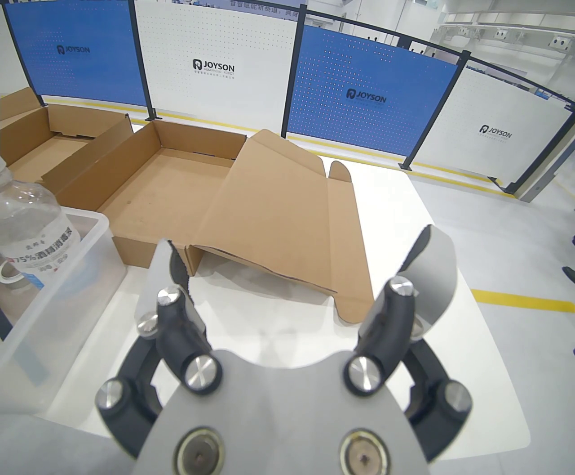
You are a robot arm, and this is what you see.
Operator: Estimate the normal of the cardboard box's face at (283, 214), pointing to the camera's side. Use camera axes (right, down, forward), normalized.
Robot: [0.43, -0.58, -0.69]
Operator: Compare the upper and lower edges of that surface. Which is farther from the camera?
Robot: The upper edge
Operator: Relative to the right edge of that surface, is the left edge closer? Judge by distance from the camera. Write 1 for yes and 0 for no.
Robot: 1
